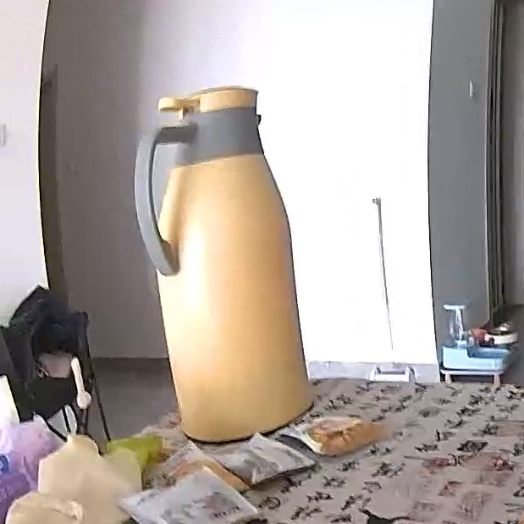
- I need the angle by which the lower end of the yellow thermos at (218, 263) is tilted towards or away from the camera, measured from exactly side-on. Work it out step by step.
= Ends: lower (259, 436); upper (199, 88)
Axis, upper to lower (right, down, forward): x=0.21, y=0.98, z=0.03
Result: 1 deg away
